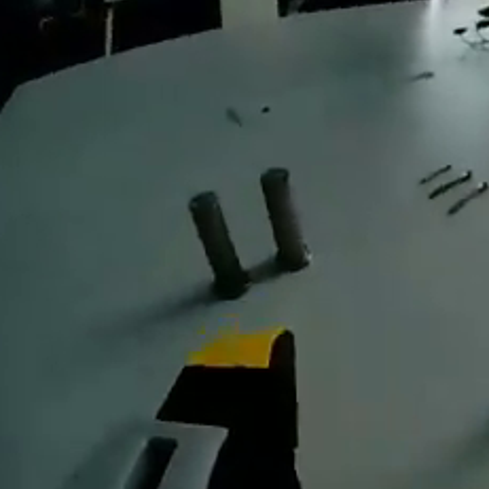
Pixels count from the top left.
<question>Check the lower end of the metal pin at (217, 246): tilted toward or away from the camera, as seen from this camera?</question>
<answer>away from the camera</answer>
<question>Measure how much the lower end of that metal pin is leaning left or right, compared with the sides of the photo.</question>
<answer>right by 19 deg</answer>
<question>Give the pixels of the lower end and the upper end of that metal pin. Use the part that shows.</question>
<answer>(237, 296) and (201, 194)</answer>
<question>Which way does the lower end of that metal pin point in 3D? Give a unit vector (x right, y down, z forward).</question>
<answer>x=0.25, y=0.79, z=0.56</answer>
